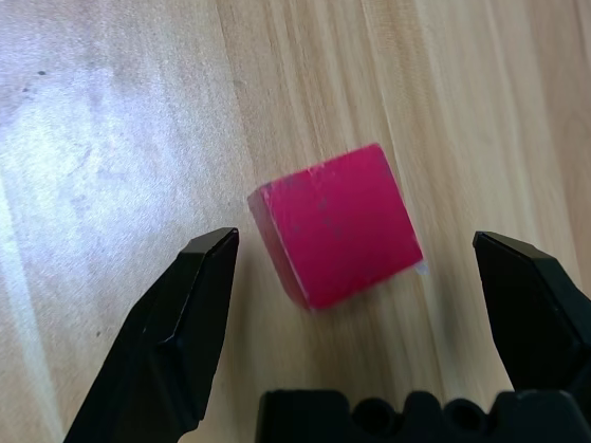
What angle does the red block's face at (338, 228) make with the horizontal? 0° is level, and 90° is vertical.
1 degree.
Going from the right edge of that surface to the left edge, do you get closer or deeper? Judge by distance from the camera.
Closer.
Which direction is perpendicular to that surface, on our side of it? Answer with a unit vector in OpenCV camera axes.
x=0.19, y=-0.08, z=-0.98
